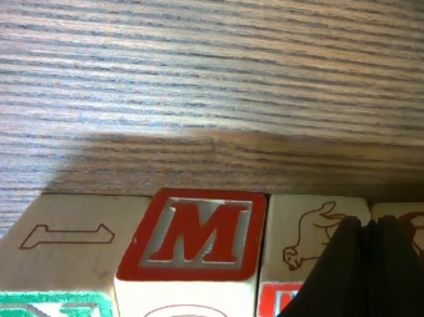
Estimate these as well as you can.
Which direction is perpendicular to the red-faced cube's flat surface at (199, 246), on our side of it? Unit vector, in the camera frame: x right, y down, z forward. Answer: (-0.05, -0.80, -0.59)
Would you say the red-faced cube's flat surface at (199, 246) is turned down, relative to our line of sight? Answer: no
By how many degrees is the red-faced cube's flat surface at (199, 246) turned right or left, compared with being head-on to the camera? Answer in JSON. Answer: {"direction": "left", "degrees": 7}
